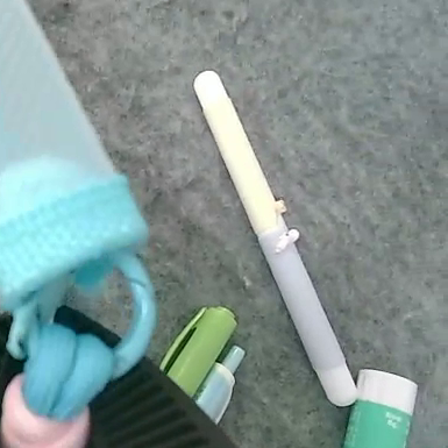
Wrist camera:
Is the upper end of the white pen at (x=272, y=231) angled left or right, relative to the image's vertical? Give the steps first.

Ends: upper (x=203, y=72); lower (x=347, y=405)
Result: left

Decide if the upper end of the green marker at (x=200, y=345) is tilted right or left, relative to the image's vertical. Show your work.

Ends: upper (x=226, y=308); lower (x=173, y=382)
Result: right

